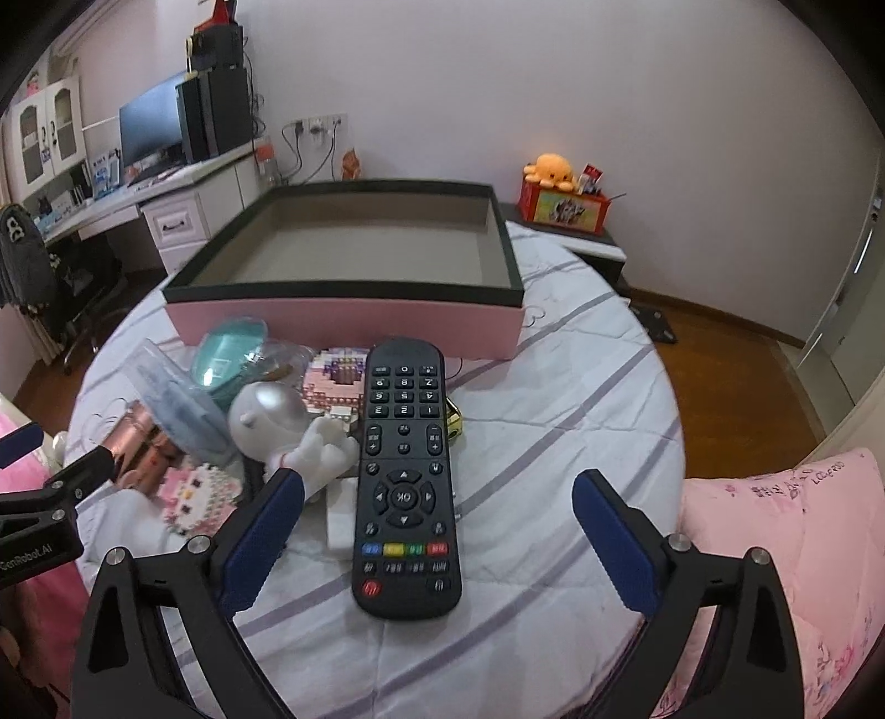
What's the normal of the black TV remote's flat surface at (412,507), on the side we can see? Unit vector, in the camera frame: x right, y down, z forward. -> x=0.06, y=-0.67, z=-0.74
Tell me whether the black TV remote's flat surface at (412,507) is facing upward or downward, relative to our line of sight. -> up
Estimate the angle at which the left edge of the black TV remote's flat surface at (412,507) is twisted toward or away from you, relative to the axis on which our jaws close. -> 3° toward
